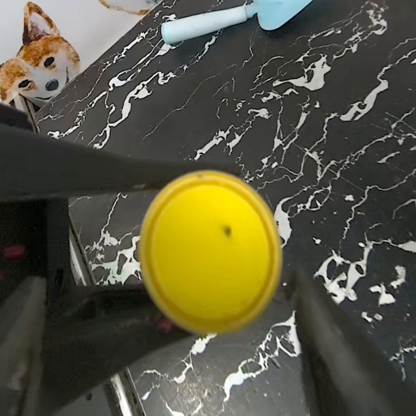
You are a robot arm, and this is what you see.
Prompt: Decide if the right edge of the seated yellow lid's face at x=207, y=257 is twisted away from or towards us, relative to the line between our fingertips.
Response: towards

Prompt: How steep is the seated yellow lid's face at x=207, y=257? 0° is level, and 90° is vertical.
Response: 27°

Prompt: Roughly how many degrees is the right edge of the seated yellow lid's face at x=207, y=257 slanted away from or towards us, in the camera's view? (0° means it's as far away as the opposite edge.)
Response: 5° towards

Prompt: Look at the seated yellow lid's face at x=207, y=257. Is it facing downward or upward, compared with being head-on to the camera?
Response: down

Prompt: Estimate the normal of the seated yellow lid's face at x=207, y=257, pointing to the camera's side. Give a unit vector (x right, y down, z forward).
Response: [-0.08, 0.14, -0.99]

